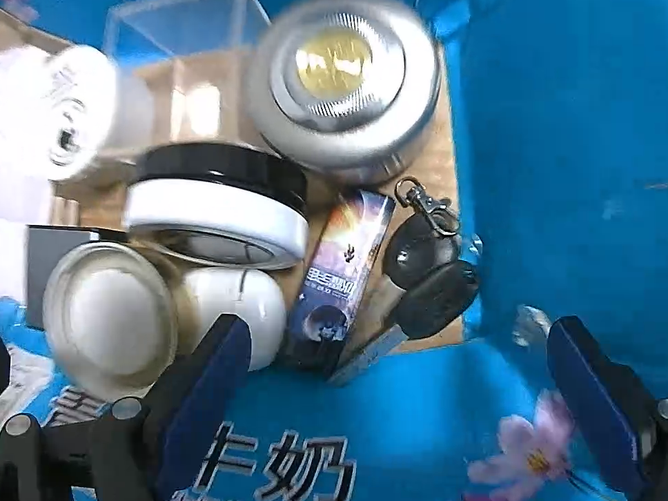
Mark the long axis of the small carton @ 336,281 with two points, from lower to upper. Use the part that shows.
302,372 and 371,190

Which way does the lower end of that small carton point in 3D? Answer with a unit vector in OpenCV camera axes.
x=-0.36, y=0.93, z=0.08

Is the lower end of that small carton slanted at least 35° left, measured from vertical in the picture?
nope

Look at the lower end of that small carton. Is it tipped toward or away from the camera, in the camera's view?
away

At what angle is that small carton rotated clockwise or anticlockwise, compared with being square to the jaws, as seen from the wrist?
clockwise by 22°

